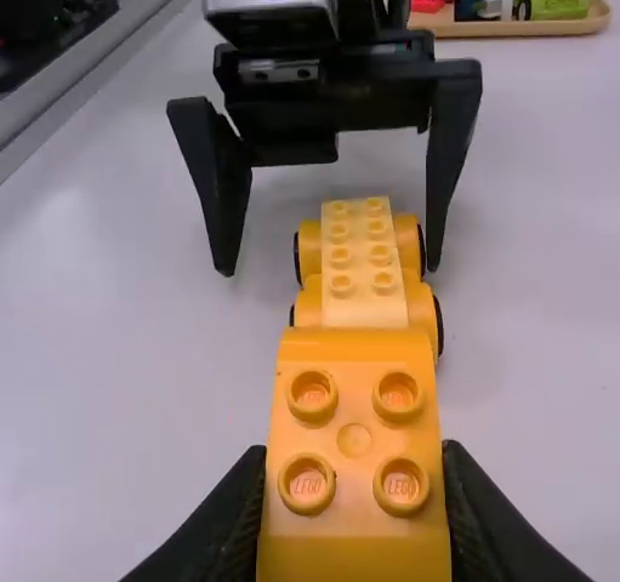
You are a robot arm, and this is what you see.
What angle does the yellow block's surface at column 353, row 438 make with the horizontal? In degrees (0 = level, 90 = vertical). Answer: 10 degrees
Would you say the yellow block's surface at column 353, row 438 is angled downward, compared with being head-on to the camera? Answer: no
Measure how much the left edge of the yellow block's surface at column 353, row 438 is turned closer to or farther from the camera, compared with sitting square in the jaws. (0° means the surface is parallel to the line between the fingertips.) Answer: 1 degree farther
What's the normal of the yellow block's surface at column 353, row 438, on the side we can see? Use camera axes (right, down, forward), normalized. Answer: (-0.10, -0.56, -0.82)
